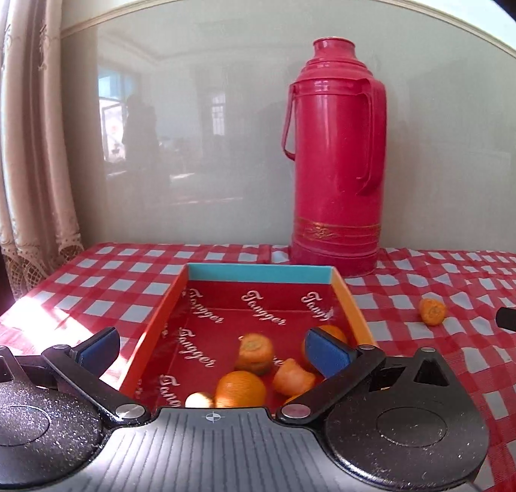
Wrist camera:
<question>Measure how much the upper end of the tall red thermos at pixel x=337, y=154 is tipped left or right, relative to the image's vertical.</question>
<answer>Left by 2 deg.</answer>
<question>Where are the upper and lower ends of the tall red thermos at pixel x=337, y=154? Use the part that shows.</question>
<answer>x=326, y=37 and x=333, y=275</answer>
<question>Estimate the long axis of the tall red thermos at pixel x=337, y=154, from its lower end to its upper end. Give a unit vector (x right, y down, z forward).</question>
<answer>x=-0.03, y=-0.93, z=-0.36</answer>
